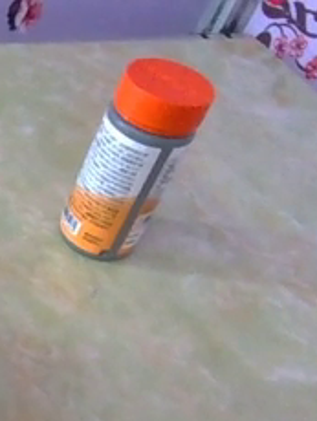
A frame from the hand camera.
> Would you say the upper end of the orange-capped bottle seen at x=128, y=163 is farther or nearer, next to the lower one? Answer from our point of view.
Nearer.
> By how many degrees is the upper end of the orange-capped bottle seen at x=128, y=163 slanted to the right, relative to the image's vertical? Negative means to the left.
23
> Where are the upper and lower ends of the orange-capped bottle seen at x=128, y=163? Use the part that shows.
x=172, y=60 and x=89, y=256
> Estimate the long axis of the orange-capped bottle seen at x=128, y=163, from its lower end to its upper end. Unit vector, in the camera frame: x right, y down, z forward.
[0.34, -0.80, -0.49]
